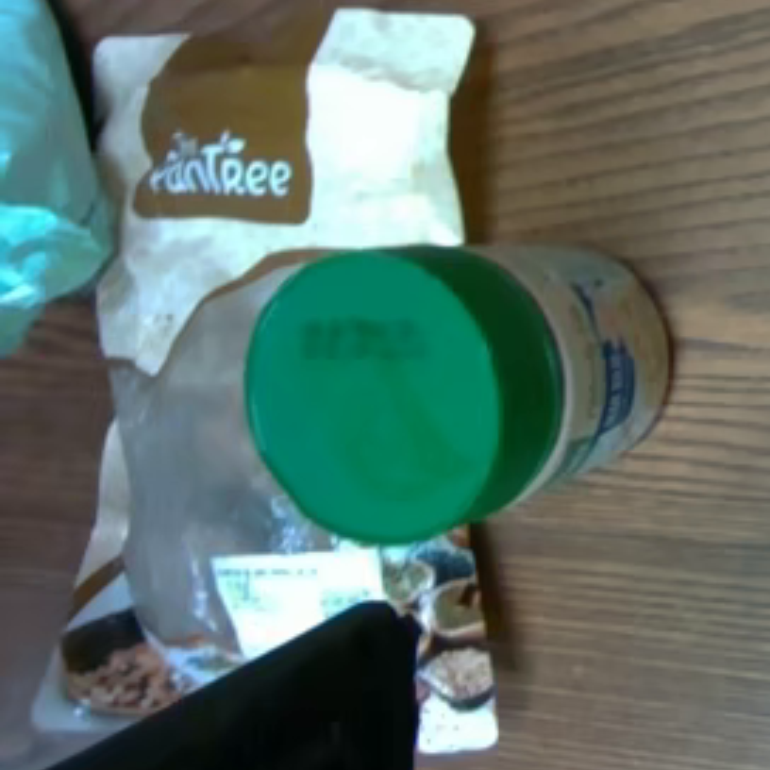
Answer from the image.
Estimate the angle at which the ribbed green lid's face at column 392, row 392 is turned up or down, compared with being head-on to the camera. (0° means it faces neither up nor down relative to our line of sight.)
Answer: Down by 11 deg
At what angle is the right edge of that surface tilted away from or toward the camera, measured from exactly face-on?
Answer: Toward by 40 deg
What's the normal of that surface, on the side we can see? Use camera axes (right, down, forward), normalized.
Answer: (-0.65, 0.14, -0.75)
